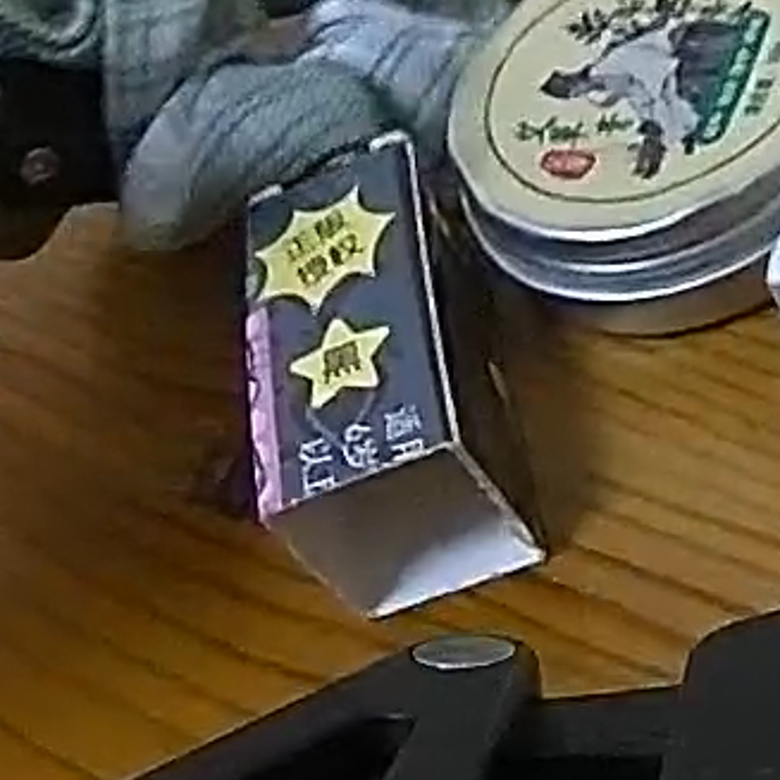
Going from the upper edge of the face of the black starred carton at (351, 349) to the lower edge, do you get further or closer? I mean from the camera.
Closer
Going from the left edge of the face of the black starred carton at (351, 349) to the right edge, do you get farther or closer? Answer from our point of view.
Closer
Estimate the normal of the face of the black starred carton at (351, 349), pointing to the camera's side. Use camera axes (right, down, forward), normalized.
(-0.38, -0.60, -0.70)
